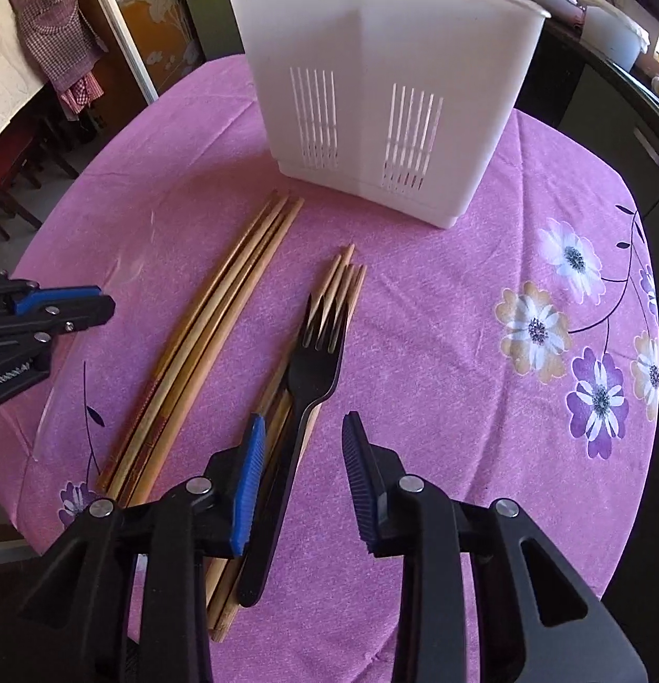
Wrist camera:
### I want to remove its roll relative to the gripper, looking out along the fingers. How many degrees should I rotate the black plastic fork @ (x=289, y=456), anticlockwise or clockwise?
turn it 18 degrees anticlockwise

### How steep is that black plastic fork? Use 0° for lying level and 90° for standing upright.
0 degrees

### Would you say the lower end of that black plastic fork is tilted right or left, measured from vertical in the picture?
left

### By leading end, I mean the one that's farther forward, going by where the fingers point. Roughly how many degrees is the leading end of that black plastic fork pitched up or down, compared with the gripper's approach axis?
59 degrees up

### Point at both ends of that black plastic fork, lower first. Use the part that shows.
(x=243, y=606) and (x=332, y=301)

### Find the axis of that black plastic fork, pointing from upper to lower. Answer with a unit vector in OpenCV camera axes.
(-0.25, 0.92, -0.31)

